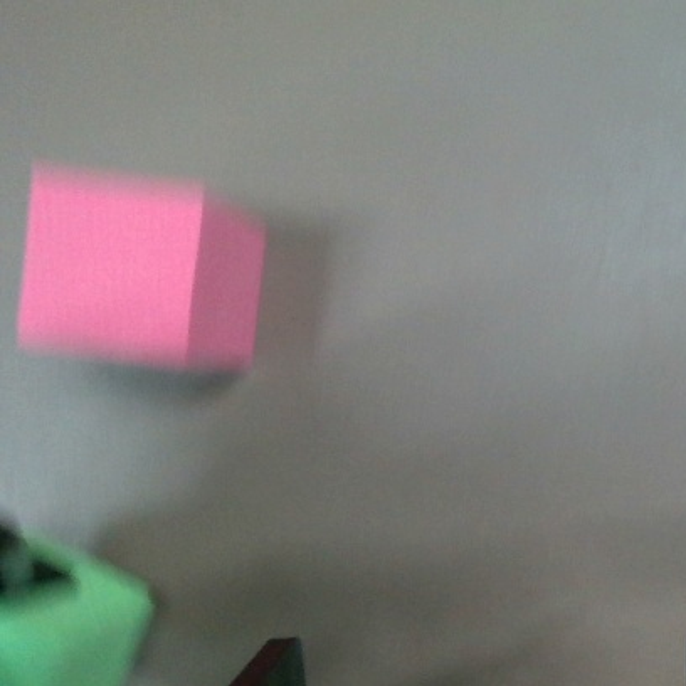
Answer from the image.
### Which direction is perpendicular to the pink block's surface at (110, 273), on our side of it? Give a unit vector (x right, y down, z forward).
[-0.21, 0.00, -0.98]

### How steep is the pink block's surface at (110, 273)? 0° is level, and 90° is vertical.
5°

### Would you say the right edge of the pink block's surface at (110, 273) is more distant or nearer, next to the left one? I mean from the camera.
Nearer

